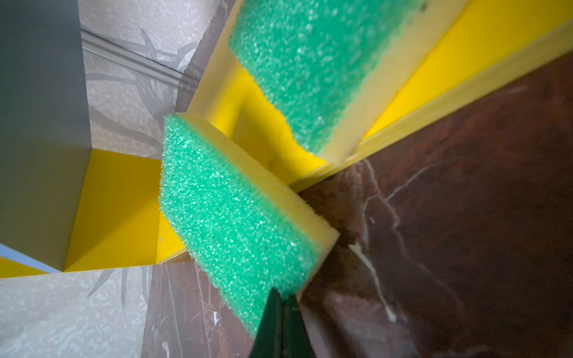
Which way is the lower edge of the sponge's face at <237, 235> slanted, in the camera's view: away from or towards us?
Away from us
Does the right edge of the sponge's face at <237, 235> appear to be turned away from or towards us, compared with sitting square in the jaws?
Towards us
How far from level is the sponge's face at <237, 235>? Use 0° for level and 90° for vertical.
17°
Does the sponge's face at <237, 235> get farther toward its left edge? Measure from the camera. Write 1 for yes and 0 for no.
1
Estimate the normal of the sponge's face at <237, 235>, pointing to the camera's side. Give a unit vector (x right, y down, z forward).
x=-0.63, y=0.11, z=-0.77
